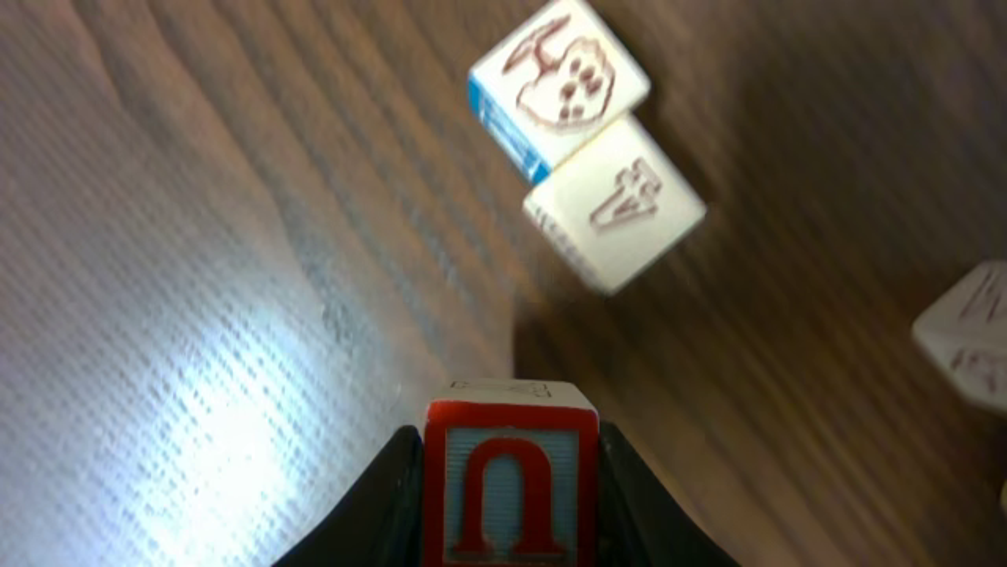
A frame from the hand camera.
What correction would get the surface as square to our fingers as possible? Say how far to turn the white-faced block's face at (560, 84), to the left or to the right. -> Turn it 4 deg to the left.
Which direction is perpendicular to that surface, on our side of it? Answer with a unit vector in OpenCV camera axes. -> [0.06, 0.02, -1.00]
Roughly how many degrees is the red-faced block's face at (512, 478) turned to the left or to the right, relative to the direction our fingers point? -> 5 deg to the right.
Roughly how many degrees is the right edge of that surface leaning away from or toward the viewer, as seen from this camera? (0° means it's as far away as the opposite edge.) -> 5 deg away from the viewer.
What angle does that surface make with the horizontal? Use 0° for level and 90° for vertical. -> 13 deg.
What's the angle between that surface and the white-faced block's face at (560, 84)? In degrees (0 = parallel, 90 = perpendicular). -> 10 deg.
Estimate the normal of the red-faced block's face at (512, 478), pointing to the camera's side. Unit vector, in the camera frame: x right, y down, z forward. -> [0.08, -0.16, -0.98]
